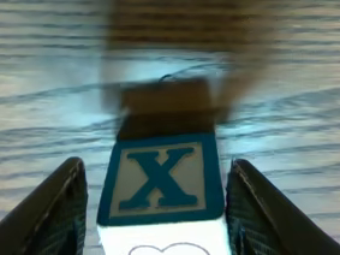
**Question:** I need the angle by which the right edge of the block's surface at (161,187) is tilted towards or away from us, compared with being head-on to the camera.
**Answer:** Towards us by 11 degrees

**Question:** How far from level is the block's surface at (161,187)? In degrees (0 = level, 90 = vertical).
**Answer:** 88 degrees

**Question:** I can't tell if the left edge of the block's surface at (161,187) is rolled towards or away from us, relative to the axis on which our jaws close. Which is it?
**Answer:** Away from us

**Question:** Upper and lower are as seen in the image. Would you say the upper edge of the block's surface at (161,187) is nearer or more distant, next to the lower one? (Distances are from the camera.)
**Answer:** More distant

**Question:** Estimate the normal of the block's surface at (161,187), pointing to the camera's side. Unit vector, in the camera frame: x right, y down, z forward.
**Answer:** x=-0.13, y=-0.76, z=-0.64

